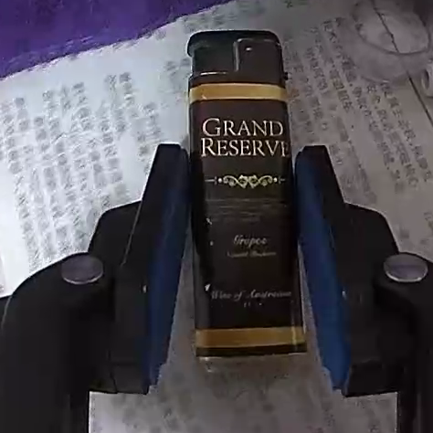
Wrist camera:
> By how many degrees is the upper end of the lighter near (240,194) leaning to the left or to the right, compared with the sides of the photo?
3 degrees to the left
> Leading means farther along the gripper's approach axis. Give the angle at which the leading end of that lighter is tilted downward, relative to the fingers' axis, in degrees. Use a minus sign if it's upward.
-44
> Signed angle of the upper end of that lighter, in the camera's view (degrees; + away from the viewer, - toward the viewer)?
14
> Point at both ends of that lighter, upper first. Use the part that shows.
(232,30) and (249,356)
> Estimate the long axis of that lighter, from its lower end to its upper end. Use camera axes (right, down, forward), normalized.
(-0.04, -0.98, 0.18)
